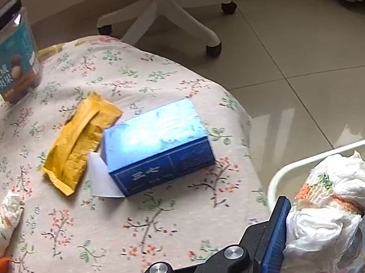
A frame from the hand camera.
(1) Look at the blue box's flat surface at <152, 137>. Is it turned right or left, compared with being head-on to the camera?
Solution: left
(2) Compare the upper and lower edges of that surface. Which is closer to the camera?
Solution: lower
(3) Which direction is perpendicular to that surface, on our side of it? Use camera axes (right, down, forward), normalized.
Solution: x=-0.17, y=-0.57, z=-0.80
